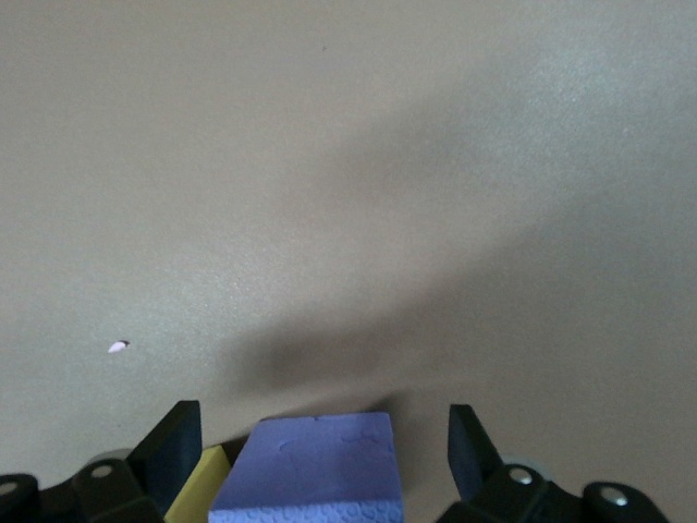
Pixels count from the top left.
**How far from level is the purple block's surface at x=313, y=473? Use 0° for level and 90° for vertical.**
89°.

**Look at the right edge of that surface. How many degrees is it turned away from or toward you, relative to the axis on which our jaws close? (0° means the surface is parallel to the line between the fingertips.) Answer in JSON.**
{"direction": "toward", "degrees": 4}

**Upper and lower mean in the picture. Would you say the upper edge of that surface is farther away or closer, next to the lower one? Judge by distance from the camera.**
Farther away.

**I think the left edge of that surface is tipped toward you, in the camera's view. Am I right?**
No.

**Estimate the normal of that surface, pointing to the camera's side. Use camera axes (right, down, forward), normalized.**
(-0.09, -0.99, -0.09)

